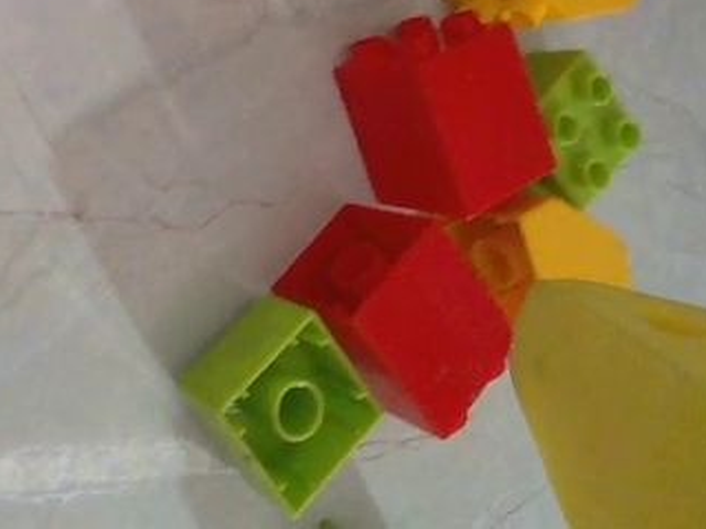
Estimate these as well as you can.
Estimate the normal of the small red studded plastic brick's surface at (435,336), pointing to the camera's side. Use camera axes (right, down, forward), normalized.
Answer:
x=0.58, y=0.17, z=-0.79
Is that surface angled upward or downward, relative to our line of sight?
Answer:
Down.
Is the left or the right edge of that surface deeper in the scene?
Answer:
Right.
